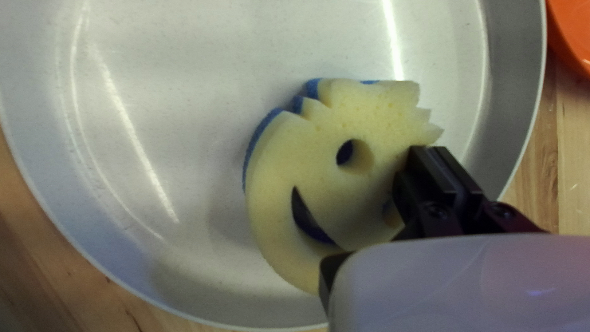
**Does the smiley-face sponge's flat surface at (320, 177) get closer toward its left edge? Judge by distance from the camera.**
Yes

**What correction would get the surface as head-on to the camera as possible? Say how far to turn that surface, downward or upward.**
Turn it up by 16°

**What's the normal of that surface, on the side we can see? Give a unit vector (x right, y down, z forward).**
x=0.17, y=0.23, z=-0.96

